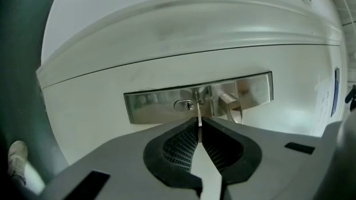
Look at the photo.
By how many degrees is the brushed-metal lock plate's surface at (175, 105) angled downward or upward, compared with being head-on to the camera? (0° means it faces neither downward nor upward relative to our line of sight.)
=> Downward by 23°
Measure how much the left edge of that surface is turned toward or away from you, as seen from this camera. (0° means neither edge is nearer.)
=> Away from me by 11°
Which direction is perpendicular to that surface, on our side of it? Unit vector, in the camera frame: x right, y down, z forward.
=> x=-0.16, y=0.33, z=-0.93
